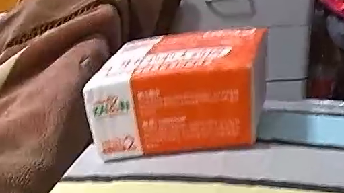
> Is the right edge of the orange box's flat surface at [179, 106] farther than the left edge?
Nope
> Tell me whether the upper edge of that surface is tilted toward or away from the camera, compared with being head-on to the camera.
Toward
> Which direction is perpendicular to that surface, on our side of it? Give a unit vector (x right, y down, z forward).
(-0.27, 0.39, -0.88)
